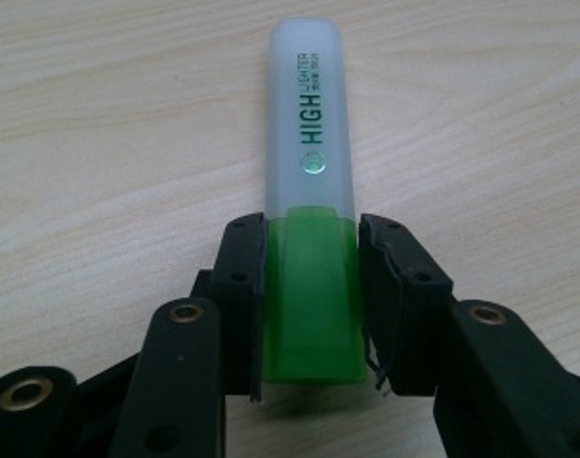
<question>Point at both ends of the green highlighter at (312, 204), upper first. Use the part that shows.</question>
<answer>(307, 18) and (316, 382)</answer>
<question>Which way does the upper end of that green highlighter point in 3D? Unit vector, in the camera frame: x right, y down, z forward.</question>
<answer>[0.00, -0.88, 0.47]</answer>
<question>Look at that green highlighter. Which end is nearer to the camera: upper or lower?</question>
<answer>The lower end.</answer>
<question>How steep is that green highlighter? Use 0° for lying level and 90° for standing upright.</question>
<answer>1°.</answer>
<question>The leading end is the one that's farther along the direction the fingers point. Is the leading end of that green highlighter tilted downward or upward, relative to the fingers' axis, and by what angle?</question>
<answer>45° upward.</answer>
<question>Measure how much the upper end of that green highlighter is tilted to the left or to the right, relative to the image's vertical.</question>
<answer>1° to the left.</answer>
